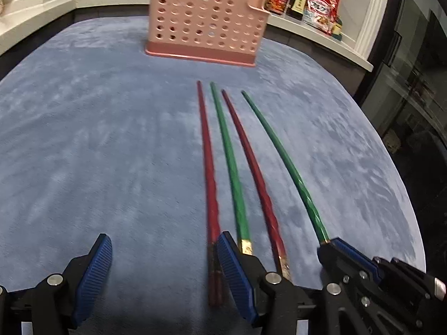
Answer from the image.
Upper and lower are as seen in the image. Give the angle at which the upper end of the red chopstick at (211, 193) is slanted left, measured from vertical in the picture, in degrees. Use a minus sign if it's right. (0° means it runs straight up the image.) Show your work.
Ends: upper (199, 80); lower (214, 306)
Result: 4
